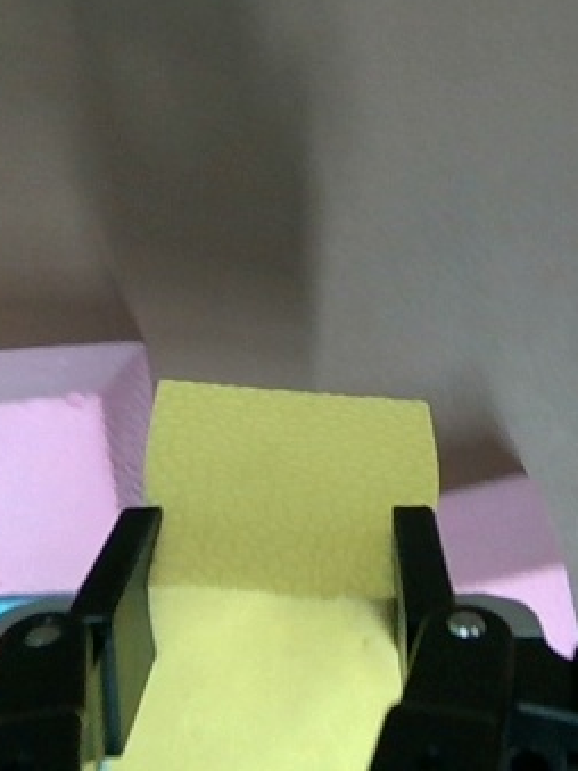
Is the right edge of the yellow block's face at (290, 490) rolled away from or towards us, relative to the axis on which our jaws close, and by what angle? Away from us by 7°
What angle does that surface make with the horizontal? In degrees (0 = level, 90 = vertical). 69°
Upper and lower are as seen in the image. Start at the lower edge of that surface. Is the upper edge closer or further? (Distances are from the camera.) Further
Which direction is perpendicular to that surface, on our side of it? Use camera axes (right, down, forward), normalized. [0.08, -0.77, -0.63]
